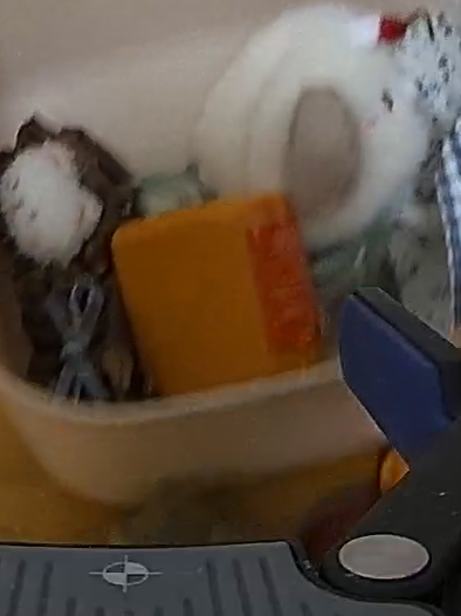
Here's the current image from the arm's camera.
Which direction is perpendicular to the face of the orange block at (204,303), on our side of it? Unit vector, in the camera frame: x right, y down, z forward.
x=-0.30, y=0.23, z=-0.92
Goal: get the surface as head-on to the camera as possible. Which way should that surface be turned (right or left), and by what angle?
turn it right by 20°
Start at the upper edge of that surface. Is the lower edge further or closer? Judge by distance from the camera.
further
